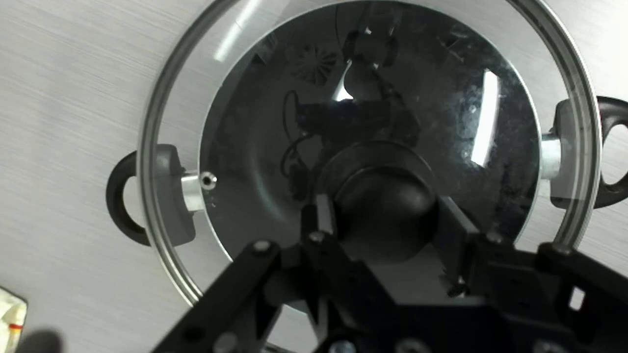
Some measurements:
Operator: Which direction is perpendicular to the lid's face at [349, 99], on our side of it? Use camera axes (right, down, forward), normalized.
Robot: [-0.02, 0.21, -0.98]
